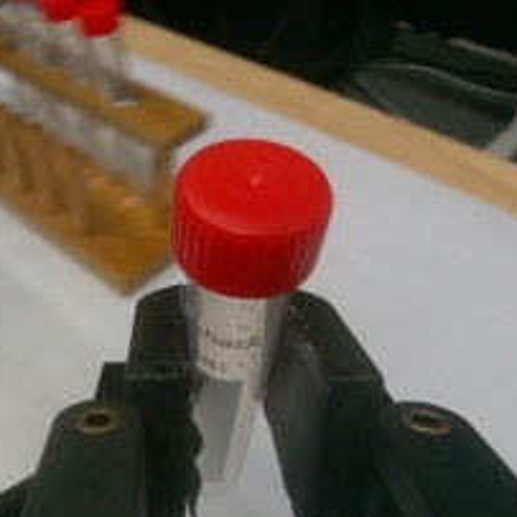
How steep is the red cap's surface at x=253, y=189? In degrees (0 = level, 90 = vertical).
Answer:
9°
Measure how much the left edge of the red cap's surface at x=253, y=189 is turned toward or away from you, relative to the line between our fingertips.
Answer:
toward me by 2°
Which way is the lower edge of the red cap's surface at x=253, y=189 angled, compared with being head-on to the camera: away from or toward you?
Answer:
toward me
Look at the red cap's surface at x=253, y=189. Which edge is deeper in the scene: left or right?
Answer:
the right edge
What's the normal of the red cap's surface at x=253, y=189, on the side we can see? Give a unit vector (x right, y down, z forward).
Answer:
(0.17, -0.60, -0.78)
